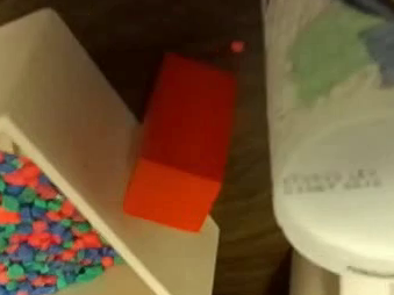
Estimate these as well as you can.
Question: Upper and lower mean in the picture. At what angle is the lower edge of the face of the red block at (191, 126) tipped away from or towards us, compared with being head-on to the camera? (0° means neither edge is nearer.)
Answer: Towards us by 45 degrees

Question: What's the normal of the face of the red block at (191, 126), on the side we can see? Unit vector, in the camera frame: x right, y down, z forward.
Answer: [0.23, -0.67, -0.71]

